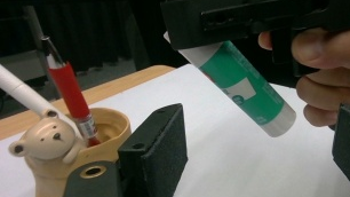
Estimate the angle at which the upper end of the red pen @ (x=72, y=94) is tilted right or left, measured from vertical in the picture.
26 degrees left
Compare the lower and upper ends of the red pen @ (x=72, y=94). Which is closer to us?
the upper end
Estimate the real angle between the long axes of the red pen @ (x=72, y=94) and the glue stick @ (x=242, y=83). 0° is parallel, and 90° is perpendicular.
48 degrees
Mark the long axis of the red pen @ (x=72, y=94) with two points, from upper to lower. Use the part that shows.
(x=43, y=36) and (x=96, y=144)
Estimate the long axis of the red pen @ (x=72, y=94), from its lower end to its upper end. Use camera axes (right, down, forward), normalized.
[-0.09, -0.79, -0.61]
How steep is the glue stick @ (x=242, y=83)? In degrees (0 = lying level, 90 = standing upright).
43 degrees
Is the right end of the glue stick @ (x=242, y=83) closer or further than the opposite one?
further
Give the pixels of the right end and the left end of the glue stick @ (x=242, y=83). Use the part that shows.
(x=289, y=127) and (x=191, y=35)
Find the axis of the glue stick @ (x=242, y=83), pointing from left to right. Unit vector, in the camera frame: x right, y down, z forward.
[0.78, 0.60, 0.21]
